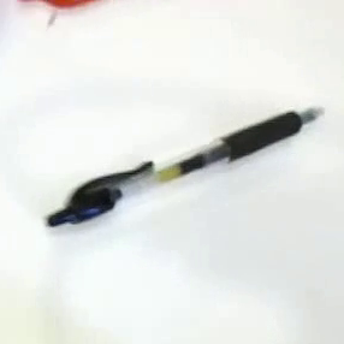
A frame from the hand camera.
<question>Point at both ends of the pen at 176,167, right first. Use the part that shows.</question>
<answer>322,113 and 44,215</answer>
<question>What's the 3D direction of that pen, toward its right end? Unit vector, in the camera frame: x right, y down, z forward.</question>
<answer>x=0.82, y=-0.27, z=0.50</answer>
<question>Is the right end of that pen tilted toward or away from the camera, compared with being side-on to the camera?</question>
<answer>Away from the camera.</answer>
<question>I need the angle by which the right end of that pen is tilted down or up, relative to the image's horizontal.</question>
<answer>20° up.</answer>
